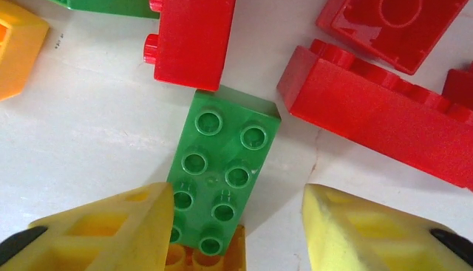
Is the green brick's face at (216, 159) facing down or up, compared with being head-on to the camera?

down

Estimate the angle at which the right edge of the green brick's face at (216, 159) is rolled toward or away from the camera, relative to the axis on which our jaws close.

1 degree toward the camera

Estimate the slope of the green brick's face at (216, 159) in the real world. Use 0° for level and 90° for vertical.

1 degree

